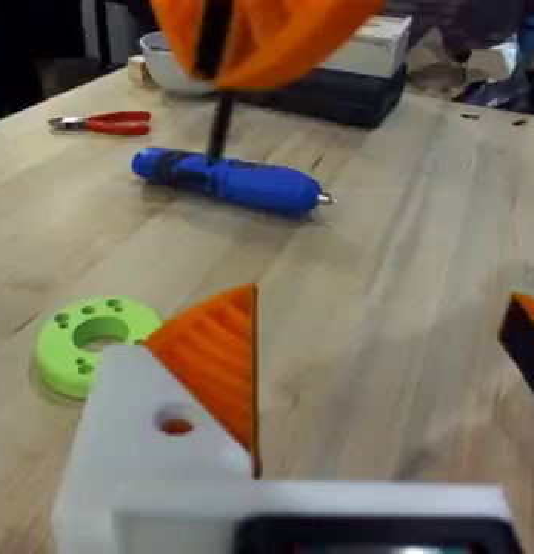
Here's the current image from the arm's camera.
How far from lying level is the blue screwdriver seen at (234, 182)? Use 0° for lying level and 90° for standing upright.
1°
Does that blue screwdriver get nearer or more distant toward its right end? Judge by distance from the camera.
nearer
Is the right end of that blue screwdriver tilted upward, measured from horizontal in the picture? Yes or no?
no
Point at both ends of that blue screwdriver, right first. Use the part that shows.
(334, 203) and (133, 160)
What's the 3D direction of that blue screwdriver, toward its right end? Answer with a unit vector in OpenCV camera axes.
(0.93, 0.25, -0.28)
